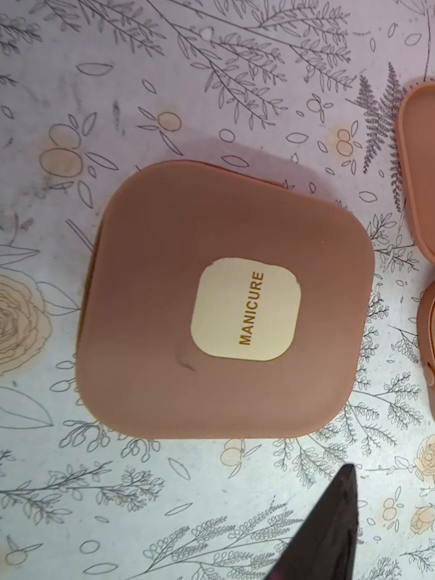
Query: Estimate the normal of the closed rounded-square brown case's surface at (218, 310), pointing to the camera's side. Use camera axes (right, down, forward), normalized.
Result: [-0.07, 0.09, -0.99]
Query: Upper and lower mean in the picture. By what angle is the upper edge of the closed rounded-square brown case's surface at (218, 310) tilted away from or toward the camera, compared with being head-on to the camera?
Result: Toward the camera by 8 degrees.
